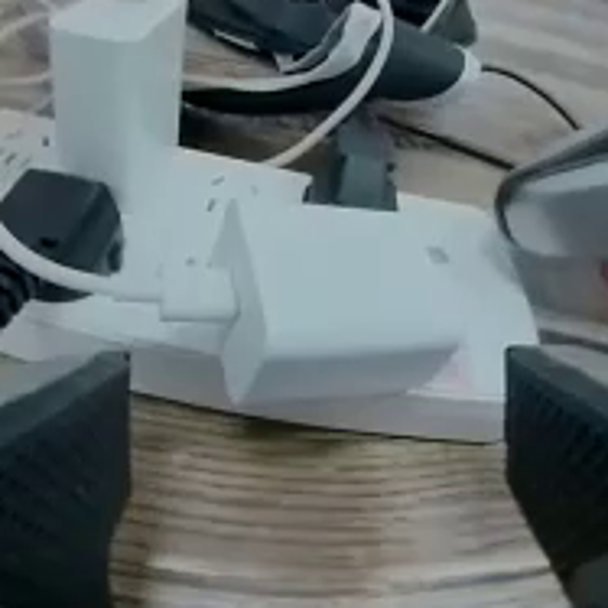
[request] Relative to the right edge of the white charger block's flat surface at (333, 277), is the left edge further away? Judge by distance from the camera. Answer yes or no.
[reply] no
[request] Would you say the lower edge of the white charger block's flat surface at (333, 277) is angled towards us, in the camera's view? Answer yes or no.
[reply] yes
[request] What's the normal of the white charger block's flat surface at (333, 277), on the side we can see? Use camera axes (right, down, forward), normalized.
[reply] x=0.31, y=-0.52, z=-0.80
